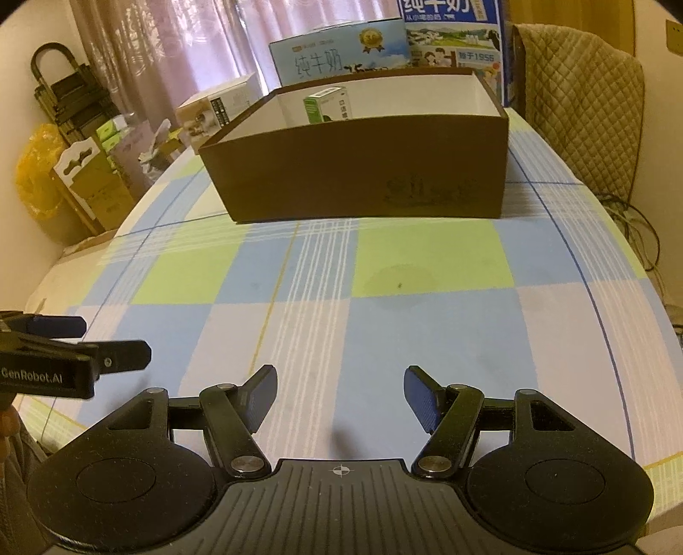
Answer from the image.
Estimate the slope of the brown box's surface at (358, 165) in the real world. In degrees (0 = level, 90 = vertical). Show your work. Normal (right, down, forward): (-0.23, 0.75, -0.63)
Up: (-0.21, -0.68, -0.71)
Result: 89°
